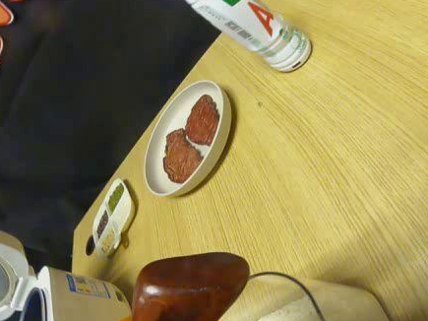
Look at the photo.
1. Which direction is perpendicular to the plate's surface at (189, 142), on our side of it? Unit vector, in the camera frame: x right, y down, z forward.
(-0.75, -0.31, -0.58)
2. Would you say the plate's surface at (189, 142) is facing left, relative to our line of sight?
Yes.
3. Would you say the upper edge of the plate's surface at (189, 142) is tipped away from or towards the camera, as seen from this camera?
Away.
